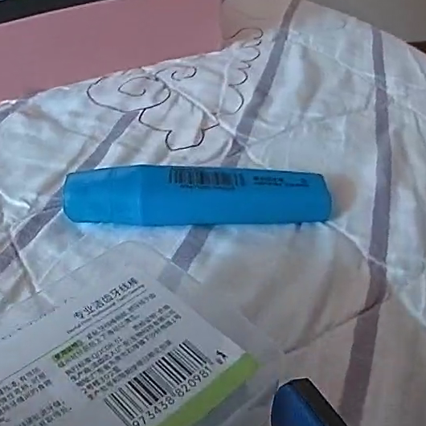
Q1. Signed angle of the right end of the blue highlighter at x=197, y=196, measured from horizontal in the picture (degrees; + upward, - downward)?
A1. -1

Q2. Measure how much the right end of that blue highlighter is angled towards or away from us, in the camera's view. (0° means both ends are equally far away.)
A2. 5° away

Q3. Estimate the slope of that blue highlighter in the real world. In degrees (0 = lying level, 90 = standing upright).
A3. 3°

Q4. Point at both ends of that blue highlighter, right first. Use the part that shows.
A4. x=331, y=201 and x=63, y=195

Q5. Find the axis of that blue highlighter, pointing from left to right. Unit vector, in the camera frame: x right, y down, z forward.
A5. (0.99, 0.02, 0.11)

